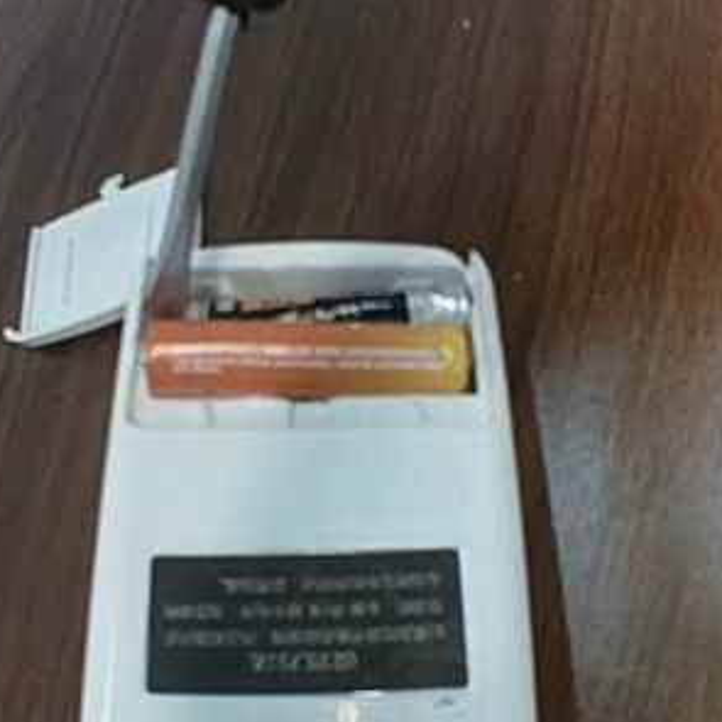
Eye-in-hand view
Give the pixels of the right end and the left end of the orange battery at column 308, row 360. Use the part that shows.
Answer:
column 468, row 363 and column 147, row 358
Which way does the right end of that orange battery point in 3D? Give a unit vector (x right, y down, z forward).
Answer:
[1.00, 0.02, 0.07]
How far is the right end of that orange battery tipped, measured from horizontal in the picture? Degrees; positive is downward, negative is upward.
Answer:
1
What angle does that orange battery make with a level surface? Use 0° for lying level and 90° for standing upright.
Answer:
29°
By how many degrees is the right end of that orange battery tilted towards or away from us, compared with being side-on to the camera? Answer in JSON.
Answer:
{"direction": "away", "degrees": 1}
